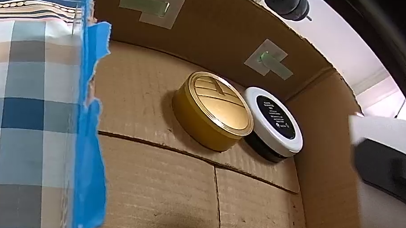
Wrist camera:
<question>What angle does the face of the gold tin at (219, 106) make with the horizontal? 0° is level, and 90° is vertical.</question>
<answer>2 degrees</answer>
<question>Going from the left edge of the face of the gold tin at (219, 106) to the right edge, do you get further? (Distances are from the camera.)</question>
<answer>yes</answer>
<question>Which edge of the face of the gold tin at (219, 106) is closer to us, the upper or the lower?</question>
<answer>lower</answer>
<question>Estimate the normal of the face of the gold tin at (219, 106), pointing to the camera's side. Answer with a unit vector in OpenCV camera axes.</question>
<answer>(0.54, -0.54, -0.65)</answer>
